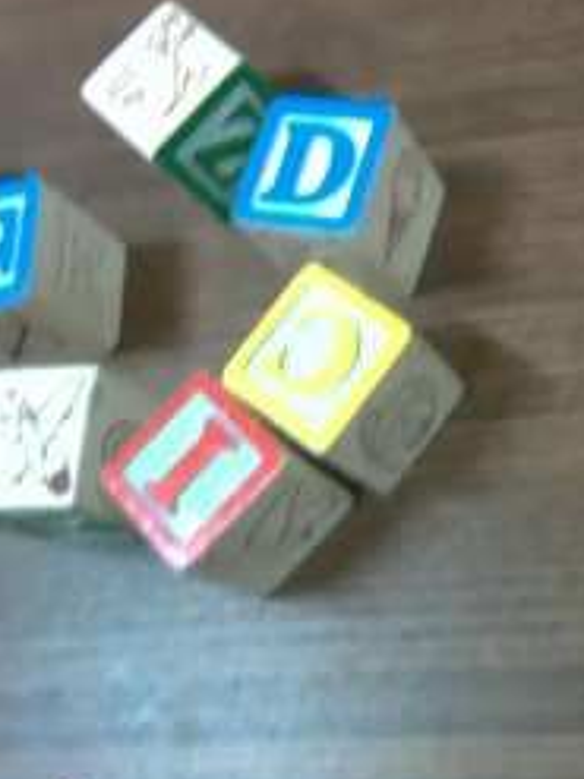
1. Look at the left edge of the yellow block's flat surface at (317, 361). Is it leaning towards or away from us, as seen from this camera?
Away from us
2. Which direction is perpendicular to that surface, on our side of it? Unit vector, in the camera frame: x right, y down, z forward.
(-0.45, -0.36, -0.82)
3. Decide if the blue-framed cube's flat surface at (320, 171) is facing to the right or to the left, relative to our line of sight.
To the left
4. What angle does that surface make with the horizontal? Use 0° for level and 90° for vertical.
1°
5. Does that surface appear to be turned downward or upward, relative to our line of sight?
Upward
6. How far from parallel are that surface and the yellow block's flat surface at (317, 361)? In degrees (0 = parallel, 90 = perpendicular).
1°
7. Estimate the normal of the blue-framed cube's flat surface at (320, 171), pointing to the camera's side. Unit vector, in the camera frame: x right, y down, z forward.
(-0.44, -0.37, -0.82)
